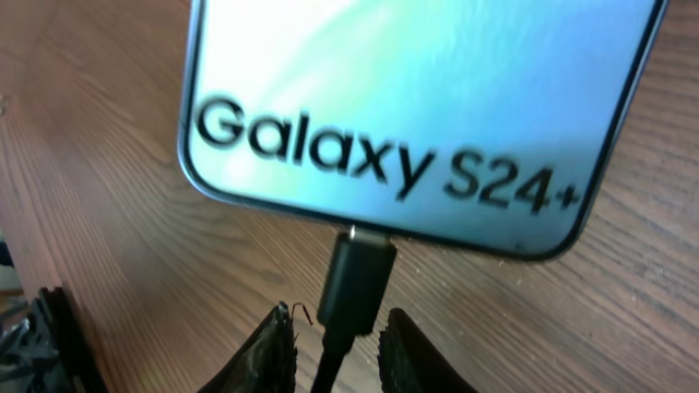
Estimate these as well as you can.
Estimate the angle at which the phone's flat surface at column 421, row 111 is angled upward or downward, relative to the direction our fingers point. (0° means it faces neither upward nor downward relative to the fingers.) 14 degrees up
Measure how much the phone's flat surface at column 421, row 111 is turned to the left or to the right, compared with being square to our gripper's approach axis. 0 degrees
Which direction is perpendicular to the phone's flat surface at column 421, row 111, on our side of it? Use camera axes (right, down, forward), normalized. (0.00, 0.19, -0.98)
